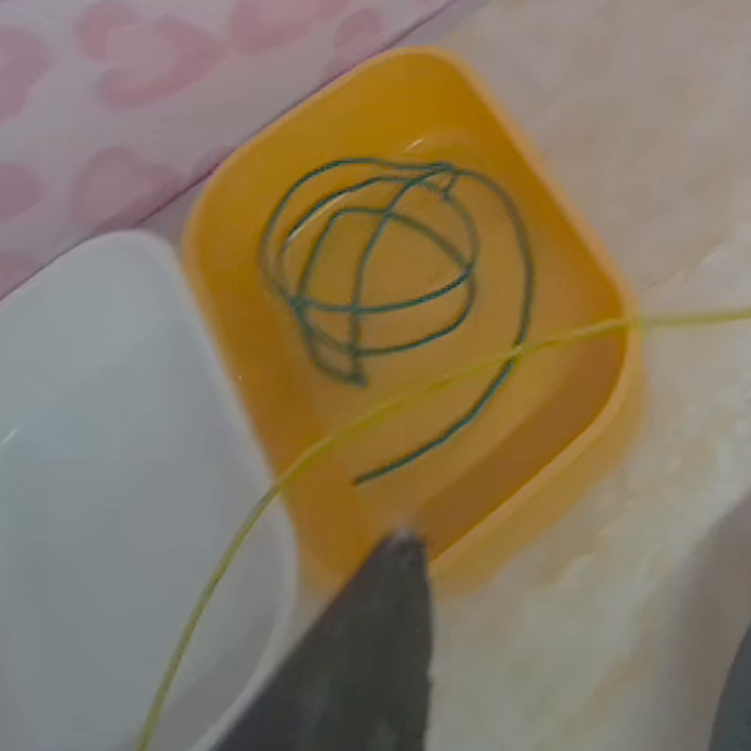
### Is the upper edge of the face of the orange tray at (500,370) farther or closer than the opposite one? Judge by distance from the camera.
farther

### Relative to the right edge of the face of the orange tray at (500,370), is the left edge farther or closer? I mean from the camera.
farther

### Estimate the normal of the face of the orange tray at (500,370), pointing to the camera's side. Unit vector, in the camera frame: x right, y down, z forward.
(-0.43, -0.35, -0.84)

